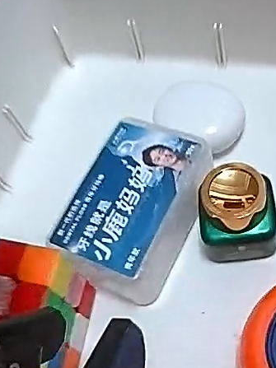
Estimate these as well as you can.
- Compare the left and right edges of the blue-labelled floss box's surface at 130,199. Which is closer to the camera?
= Right.
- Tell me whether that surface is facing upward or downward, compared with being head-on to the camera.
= Up.
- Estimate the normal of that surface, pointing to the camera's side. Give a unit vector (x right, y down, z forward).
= [-0.26, -0.51, -0.82]
